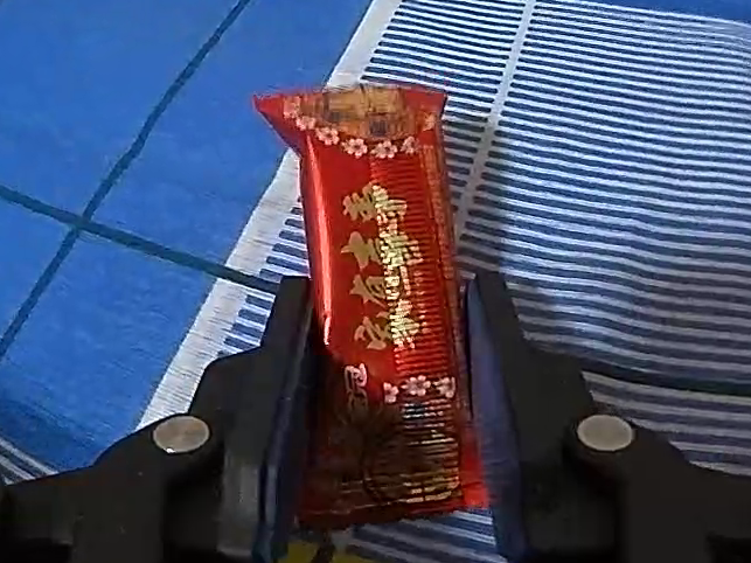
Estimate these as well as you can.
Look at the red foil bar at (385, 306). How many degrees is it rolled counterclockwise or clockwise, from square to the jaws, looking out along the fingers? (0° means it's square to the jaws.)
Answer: counterclockwise by 9 degrees
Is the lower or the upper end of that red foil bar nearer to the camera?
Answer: the lower end
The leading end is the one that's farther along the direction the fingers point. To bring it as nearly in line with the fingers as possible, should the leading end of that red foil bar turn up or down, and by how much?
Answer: turn it down by 46 degrees
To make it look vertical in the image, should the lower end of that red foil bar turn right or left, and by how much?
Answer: turn it left by 6 degrees
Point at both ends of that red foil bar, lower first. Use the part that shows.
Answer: (410, 524) and (362, 86)
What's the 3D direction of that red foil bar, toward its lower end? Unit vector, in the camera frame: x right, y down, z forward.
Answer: (0.10, 0.96, -0.26)
